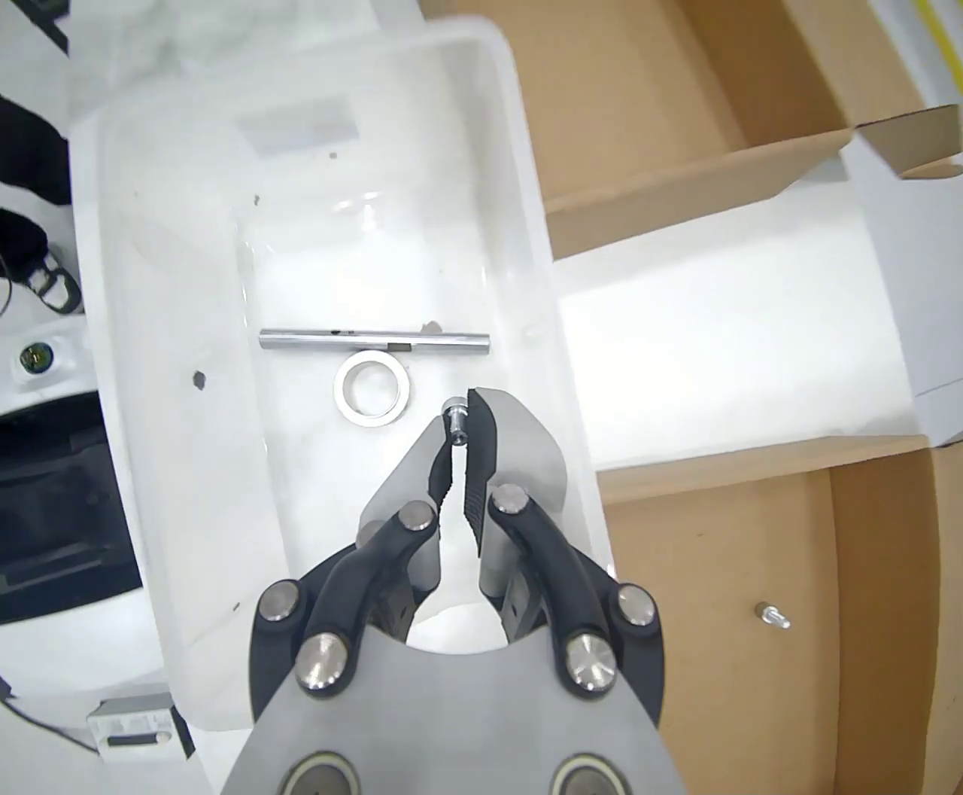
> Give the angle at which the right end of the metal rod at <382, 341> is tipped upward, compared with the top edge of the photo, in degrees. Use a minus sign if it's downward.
-2
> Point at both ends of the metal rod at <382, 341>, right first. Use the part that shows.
<490, 345> and <259, 338>
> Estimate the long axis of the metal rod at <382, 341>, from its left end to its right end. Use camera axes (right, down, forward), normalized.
(1.00, 0.04, 0.02)
